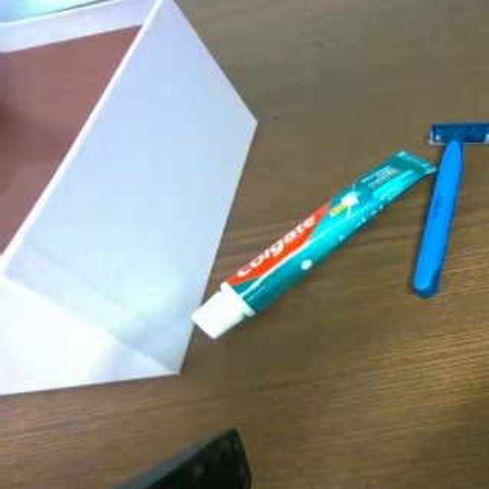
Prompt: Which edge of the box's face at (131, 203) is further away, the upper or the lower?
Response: Upper

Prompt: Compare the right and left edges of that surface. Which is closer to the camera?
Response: Left

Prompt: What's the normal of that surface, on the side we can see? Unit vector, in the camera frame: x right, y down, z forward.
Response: [0.84, -0.12, -0.53]

